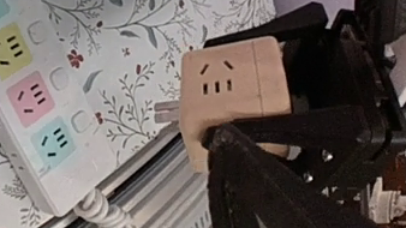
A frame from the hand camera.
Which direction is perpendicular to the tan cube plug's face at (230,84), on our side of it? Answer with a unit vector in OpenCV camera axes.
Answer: (-0.19, -0.59, -0.79)
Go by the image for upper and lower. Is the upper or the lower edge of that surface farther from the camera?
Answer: The upper edge.
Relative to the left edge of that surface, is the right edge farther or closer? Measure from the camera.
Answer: Closer.
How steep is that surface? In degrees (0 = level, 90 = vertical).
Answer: 74 deg.
